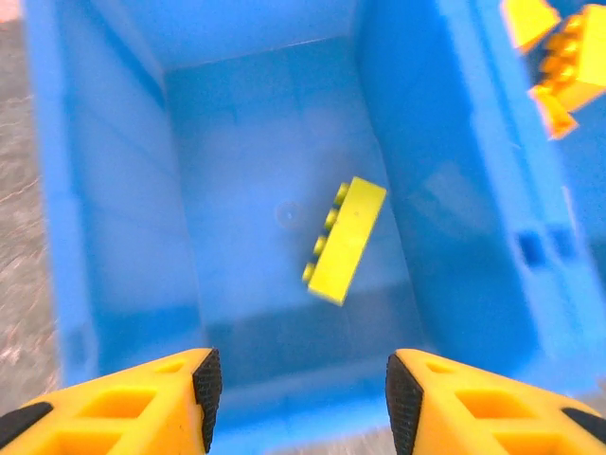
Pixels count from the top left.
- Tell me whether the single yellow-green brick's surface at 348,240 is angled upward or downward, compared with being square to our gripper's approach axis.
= Up
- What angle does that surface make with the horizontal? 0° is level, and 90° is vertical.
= 5 degrees
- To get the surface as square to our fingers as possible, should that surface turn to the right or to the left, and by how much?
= Turn it 6 degrees right
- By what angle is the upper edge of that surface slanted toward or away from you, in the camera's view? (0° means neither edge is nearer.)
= 8 degrees away
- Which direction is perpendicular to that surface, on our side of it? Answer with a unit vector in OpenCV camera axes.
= (-0.11, -0.18, -0.98)
